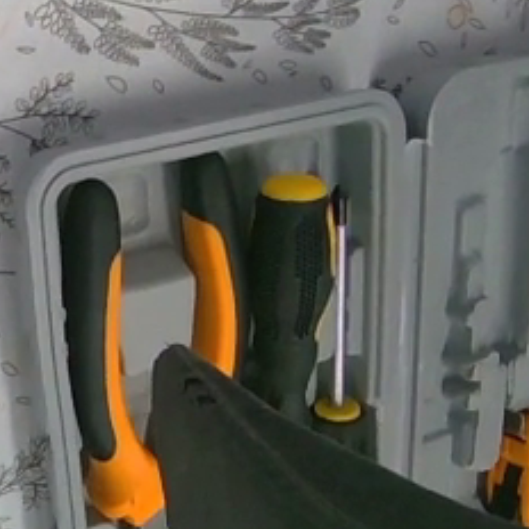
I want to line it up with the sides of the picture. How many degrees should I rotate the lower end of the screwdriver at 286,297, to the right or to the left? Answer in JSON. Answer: {"turn": "right", "degrees": 3}
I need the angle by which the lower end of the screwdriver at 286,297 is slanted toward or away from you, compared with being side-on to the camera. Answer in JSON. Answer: {"direction": "away", "degrees": 30}
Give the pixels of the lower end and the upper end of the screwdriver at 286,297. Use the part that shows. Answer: 280,422 and 292,174
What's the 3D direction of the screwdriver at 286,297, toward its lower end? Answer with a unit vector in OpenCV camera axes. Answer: [-0.03, 0.89, 0.46]
